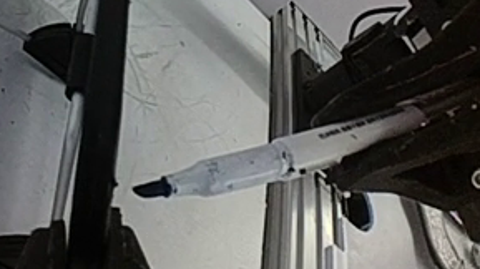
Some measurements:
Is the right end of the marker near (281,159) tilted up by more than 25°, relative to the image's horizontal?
No
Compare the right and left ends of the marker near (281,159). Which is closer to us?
Left
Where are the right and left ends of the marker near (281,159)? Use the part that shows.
(425,112) and (134,195)
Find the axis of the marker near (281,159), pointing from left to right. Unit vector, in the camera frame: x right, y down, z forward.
[0.86, -0.19, 0.48]
